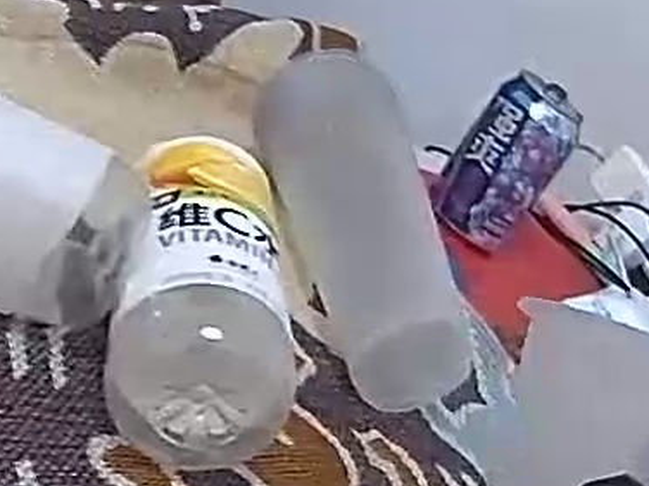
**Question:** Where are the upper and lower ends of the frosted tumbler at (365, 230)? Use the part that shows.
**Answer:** (309, 51) and (413, 412)

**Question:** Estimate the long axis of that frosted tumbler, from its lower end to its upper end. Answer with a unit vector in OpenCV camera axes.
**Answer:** (-0.18, -0.72, 0.67)

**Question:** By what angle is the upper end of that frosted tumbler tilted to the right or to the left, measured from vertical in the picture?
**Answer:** left by 16 degrees

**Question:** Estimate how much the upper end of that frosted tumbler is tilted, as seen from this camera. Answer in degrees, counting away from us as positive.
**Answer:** 44

